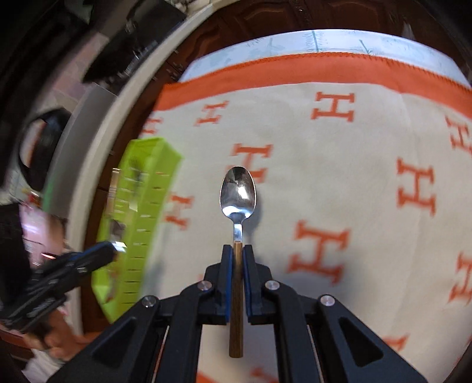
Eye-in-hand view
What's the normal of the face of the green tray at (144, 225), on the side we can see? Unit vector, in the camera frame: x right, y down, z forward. x=0.85, y=0.21, z=-0.48
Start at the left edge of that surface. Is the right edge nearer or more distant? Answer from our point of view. More distant
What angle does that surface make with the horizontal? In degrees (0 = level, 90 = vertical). 85 degrees
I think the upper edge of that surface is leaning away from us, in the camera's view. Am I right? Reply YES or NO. NO
